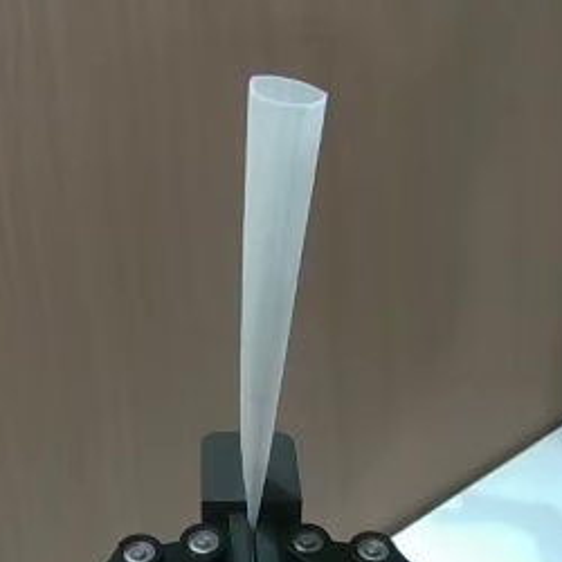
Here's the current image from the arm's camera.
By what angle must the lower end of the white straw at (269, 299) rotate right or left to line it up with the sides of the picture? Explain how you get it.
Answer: Ends: lower (247, 524); upper (289, 78)
Result: Turn it right by 5 degrees
